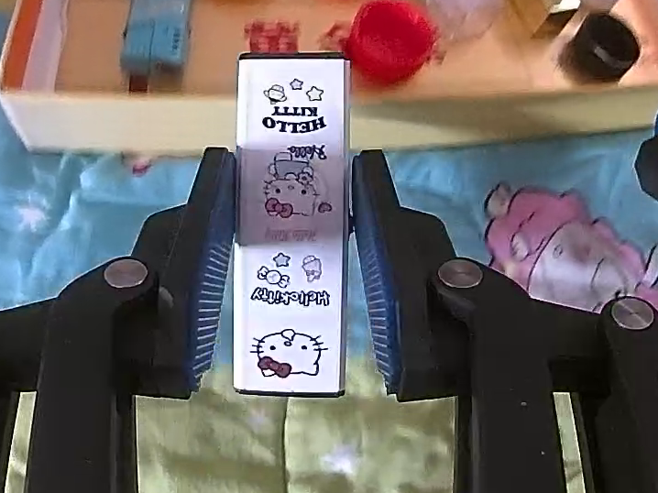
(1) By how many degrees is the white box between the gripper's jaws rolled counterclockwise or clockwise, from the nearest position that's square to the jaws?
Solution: 0°
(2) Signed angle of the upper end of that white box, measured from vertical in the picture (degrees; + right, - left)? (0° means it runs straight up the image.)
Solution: 0
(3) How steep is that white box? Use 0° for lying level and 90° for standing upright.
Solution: 23°
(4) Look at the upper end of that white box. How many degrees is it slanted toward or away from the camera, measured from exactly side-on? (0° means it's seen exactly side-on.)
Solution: toward by 3°
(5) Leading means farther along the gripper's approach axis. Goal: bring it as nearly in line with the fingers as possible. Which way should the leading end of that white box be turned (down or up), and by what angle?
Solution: turn it down by 57°
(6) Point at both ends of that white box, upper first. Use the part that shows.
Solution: (x=293, y=42) and (x=290, y=398)
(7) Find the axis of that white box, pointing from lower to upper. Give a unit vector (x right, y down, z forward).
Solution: (0.00, -1.00, -0.08)
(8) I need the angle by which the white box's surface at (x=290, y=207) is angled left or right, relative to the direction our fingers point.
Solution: left by 3°
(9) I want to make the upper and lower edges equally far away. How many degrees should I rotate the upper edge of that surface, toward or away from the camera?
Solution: turn it away from the camera by 1°
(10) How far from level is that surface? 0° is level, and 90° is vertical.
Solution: 25°
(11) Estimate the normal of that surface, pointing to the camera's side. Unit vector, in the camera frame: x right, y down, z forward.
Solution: (0.03, 0.08, -1.00)
